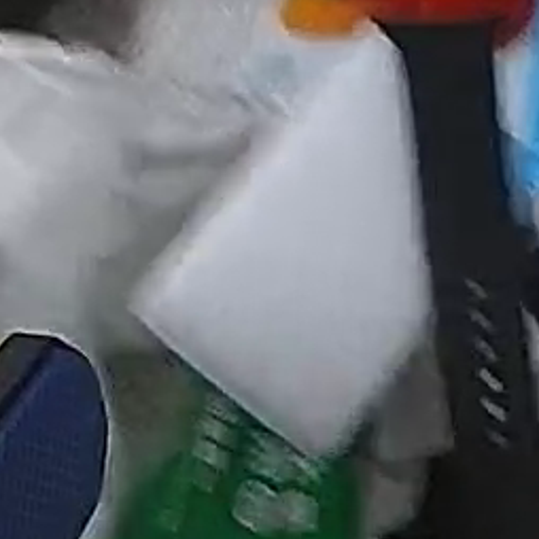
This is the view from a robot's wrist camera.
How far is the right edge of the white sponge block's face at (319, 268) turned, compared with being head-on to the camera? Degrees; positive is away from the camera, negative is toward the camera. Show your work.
Normal (right, down, forward): [-0.04, -0.12, -0.99]
Result: 0
